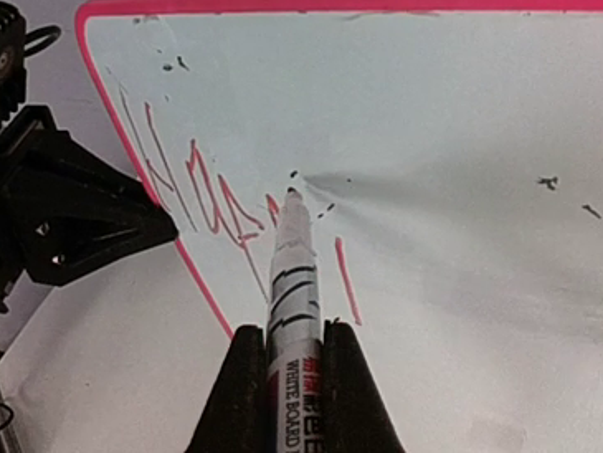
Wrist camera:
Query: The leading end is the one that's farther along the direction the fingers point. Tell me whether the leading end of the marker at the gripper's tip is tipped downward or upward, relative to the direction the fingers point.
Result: down
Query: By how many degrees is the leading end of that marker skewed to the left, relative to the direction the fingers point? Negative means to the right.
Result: 0
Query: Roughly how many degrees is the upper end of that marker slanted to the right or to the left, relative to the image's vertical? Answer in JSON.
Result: {"direction": "right", "degrees": 1}
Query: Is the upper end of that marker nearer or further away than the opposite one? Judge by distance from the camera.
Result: further away
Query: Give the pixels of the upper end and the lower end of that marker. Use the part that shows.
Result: (296, 189) and (292, 452)
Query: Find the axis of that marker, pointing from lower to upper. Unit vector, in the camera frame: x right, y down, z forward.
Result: [0.00, -0.47, 0.88]
